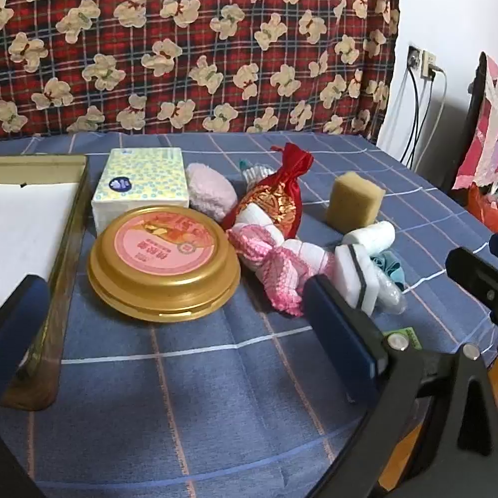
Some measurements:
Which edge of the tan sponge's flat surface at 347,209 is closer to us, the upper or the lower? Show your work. Normal (right, down, forward): x=-0.64, y=0.41, z=-0.65
Result: Upper.
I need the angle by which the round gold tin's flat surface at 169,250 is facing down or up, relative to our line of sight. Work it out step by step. Normal (right, down, forward): x=0.20, y=-0.75, z=-0.63
Result: 49° up.
